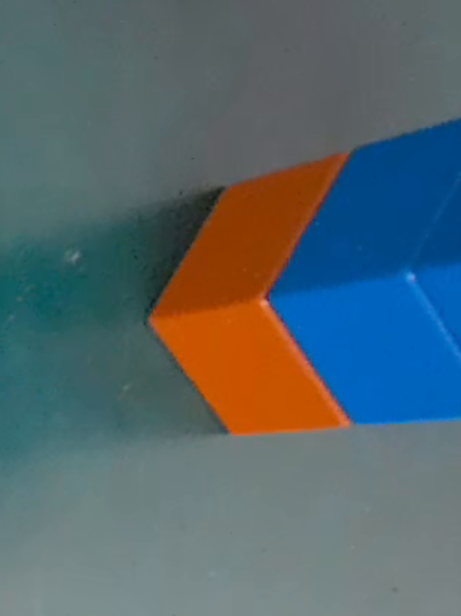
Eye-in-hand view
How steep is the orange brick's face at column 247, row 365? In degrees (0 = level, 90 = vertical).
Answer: 86°
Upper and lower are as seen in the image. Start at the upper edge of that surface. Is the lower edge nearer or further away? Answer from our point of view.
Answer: further away
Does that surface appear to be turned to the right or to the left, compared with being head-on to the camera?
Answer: to the left
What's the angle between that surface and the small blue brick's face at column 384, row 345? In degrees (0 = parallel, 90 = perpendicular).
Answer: 2°
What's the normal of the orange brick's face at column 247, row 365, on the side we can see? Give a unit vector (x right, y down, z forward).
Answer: x=-0.41, y=0.66, z=-0.63
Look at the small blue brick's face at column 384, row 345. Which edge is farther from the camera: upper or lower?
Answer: the lower edge
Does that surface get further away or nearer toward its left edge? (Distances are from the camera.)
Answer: further away
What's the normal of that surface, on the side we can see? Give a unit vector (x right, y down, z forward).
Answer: x=-0.45, y=0.64, z=-0.62
